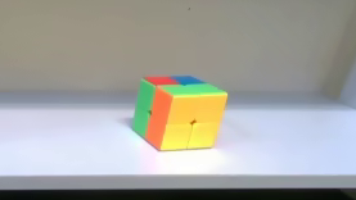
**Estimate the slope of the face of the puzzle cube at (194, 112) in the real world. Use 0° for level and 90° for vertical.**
87 degrees

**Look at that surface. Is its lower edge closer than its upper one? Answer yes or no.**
no

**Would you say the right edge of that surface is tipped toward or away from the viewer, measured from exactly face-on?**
away from the viewer

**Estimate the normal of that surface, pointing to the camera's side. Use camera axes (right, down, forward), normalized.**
[0.48, 0.40, -0.78]

